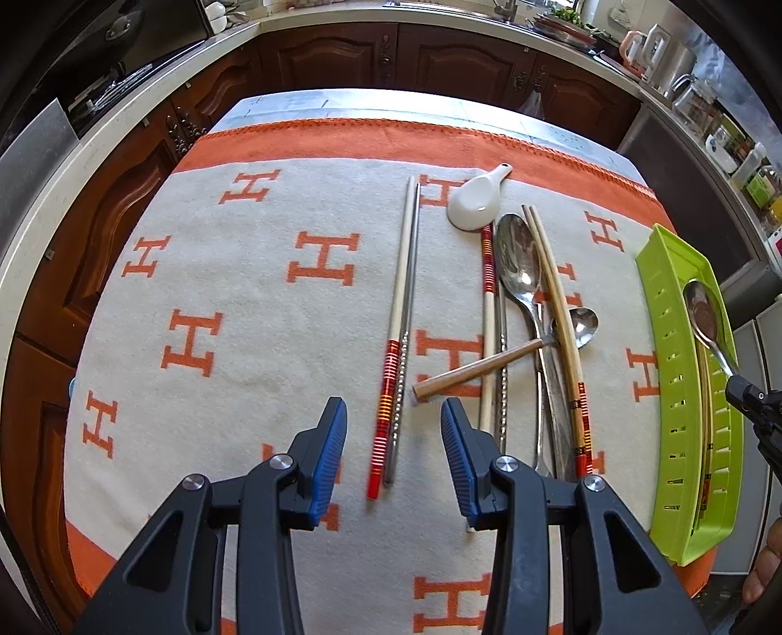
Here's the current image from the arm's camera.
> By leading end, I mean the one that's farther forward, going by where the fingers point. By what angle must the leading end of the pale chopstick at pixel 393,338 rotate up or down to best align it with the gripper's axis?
Turn it 52° down.
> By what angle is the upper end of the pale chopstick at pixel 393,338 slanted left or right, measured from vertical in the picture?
7° right.
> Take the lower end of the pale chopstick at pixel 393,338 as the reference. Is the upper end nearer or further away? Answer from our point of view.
Further away.
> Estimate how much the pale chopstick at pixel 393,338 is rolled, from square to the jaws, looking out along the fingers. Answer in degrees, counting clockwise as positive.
8
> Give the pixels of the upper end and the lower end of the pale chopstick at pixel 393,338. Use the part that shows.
412,176 and 373,499
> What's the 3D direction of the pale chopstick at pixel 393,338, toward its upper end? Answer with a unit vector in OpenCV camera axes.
(0.11, -0.89, 0.44)
